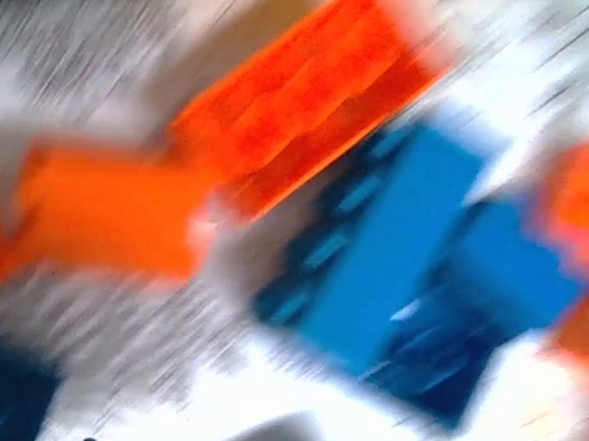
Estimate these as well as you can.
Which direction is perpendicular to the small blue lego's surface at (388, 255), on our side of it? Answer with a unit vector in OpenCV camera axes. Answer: [0.36, -0.11, -0.93]
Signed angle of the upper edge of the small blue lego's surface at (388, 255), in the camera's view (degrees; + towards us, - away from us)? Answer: -4
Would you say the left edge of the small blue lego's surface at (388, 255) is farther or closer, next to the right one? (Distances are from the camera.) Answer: Closer
